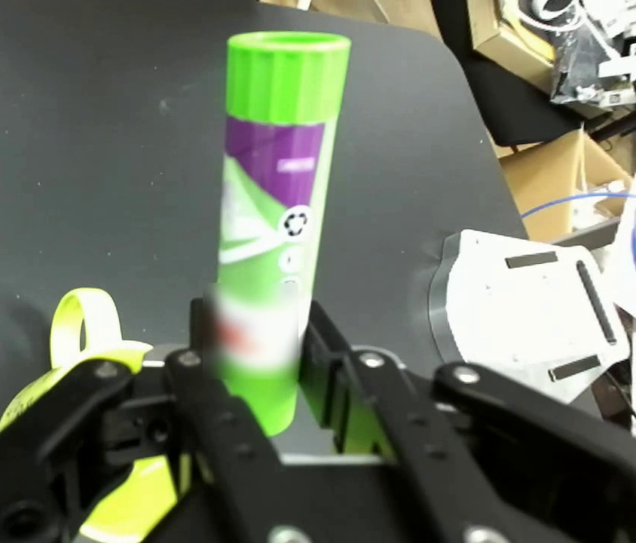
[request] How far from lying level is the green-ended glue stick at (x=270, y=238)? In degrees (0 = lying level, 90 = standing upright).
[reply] 40°.
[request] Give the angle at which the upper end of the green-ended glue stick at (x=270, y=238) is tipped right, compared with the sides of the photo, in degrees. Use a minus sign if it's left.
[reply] 6
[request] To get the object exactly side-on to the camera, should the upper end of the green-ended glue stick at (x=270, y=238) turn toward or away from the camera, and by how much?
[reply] Turn it 24° away from the camera.
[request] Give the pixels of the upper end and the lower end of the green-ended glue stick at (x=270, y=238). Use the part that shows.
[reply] (x=292, y=32) and (x=249, y=432)
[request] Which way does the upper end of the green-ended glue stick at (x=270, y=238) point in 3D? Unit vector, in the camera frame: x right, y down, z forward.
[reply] (0.13, -0.91, -0.40)
